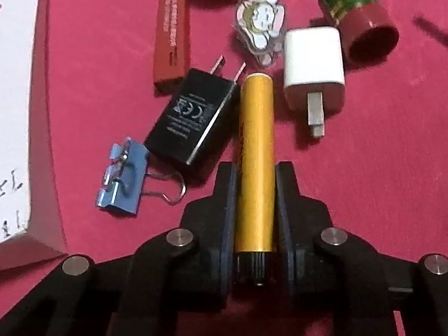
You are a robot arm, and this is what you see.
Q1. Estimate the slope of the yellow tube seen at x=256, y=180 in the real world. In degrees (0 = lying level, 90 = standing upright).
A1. 4°

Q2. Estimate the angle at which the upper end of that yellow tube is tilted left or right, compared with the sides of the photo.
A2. Right by 1°

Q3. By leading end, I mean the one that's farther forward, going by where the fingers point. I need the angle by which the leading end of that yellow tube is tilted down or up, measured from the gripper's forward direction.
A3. Up by 38°

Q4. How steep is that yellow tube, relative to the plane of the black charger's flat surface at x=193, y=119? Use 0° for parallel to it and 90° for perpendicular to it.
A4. 5°

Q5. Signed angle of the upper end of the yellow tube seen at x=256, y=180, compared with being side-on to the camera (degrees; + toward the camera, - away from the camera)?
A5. -24

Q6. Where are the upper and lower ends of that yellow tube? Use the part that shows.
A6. x=258, y=72 and x=253, y=286

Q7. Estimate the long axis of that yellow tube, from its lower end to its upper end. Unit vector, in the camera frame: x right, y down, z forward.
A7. (0.07, -0.91, 0.40)

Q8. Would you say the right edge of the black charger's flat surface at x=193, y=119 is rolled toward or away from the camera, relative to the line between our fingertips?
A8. Toward

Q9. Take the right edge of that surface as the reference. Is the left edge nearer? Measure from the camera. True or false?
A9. False

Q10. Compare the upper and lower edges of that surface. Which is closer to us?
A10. Lower

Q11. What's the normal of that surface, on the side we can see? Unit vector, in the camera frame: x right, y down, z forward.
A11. (-0.20, -0.33, -0.92)

